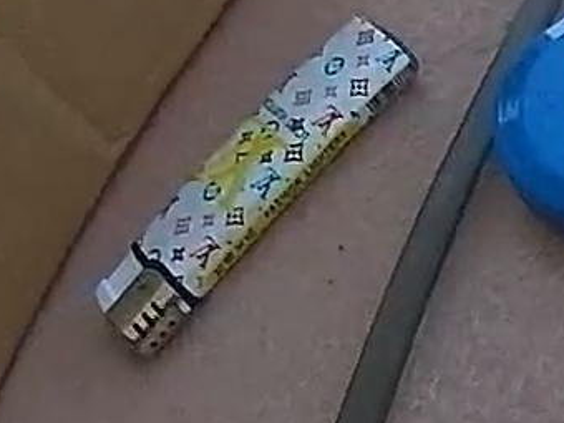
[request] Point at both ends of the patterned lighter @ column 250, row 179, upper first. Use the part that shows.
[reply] column 395, row 36 and column 117, row 331
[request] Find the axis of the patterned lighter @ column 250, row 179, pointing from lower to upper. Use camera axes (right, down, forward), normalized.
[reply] (0.70, -0.71, 0.00)
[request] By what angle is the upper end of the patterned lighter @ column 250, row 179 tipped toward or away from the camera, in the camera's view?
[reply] 0°
